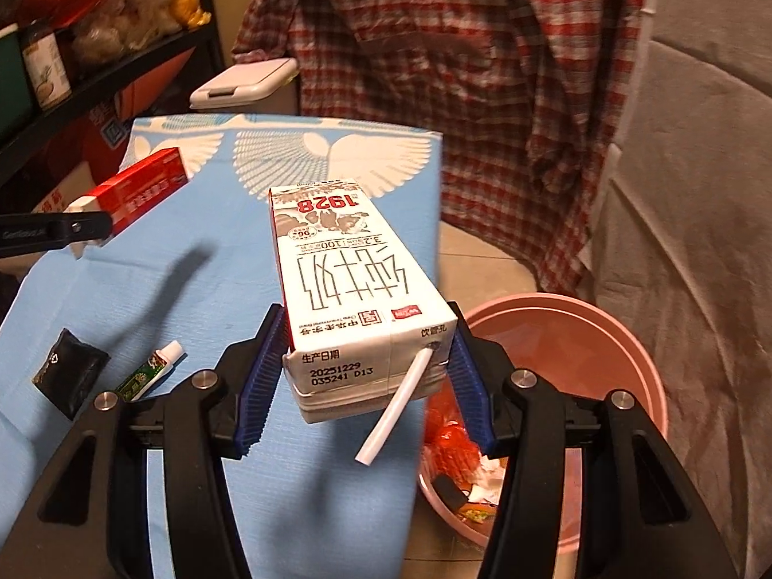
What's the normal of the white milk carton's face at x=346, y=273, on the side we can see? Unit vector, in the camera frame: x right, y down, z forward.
[0.00, -0.74, -0.67]
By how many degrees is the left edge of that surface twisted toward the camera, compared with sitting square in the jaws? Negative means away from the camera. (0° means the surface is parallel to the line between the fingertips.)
-2
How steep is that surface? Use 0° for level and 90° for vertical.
9°
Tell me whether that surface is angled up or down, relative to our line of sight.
up
